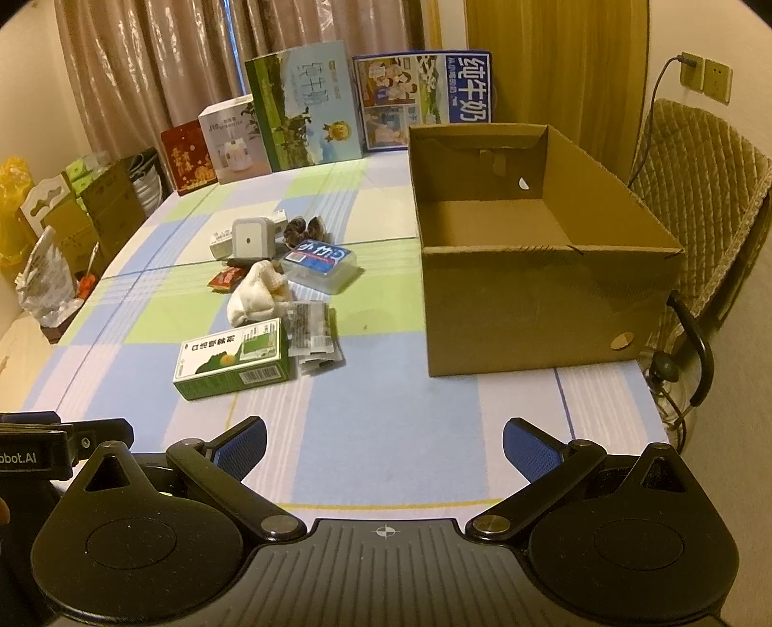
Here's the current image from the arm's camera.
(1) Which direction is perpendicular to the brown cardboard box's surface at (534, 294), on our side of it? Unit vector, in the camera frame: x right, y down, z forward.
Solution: [-0.04, 0.68, -0.74]
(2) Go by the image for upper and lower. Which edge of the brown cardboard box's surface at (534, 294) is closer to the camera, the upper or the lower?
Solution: upper
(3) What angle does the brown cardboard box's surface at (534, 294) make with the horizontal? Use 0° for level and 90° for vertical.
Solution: 89 degrees
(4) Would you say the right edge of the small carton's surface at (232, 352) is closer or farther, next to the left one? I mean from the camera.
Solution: closer
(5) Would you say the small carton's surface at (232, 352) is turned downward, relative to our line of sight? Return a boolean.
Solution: false
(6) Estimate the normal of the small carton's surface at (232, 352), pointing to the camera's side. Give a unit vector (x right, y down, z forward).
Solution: [-0.11, -0.72, -0.69]
